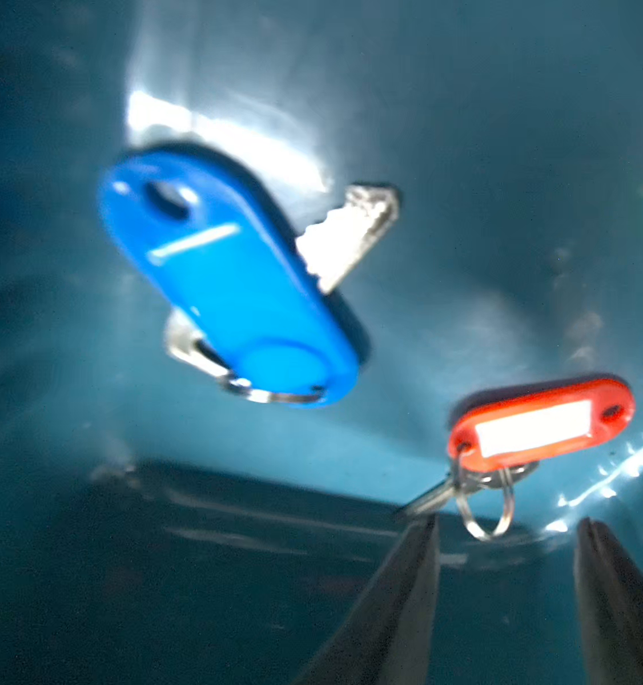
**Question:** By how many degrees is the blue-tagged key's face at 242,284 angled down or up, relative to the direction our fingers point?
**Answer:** 13 deg down

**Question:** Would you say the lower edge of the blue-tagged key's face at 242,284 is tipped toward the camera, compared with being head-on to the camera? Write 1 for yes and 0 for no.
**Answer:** 0

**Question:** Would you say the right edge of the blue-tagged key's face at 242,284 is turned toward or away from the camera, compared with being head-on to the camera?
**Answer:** toward the camera

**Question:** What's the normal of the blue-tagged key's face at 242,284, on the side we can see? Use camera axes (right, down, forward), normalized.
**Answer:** x=-0.19, y=0.65, z=-0.74

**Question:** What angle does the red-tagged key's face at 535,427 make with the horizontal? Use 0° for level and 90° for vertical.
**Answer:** 6 deg

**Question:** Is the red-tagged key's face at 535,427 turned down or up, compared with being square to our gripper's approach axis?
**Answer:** down

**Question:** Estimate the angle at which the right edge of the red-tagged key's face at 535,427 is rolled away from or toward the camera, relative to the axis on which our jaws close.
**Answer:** 9 deg away from the camera

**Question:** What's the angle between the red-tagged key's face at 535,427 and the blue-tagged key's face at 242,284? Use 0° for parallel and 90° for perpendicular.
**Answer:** 4 deg

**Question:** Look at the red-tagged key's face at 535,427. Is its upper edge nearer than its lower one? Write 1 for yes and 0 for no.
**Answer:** 1

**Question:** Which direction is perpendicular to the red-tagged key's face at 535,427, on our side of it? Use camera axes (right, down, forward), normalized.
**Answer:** x=-0.20, y=0.59, z=-0.78

